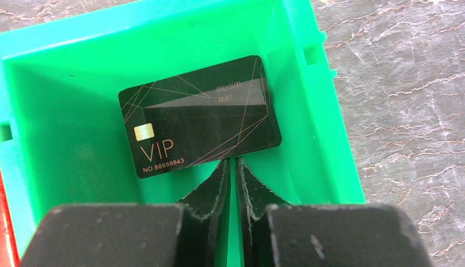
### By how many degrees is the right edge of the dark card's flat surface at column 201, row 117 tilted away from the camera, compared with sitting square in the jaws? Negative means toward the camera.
-1

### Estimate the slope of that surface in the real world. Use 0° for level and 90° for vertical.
2°

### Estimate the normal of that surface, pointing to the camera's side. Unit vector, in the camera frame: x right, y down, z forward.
[-0.03, -0.01, -1.00]

